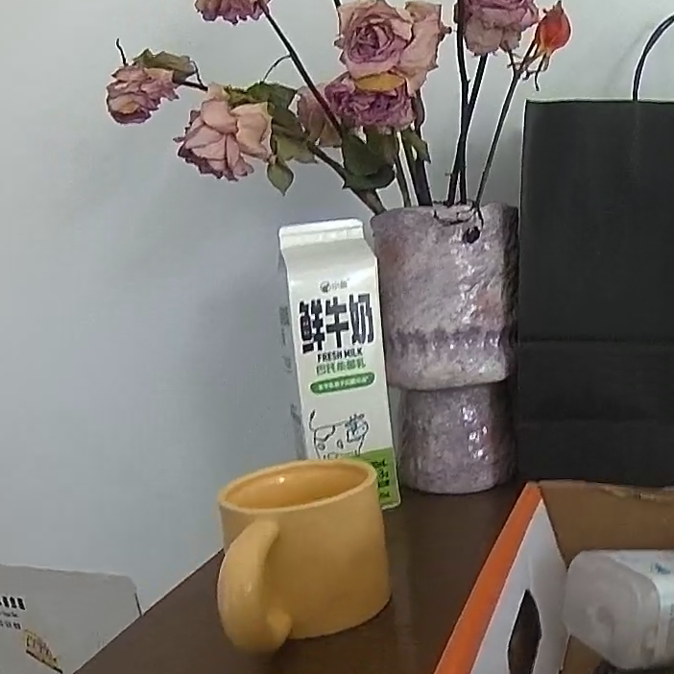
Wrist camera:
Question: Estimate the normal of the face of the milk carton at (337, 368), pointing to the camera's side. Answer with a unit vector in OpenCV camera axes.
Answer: x=0.22, y=0.03, z=-0.98

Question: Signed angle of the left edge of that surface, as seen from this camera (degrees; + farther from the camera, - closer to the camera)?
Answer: -13

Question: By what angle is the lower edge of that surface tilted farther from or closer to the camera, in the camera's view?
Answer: 4° farther from the camera

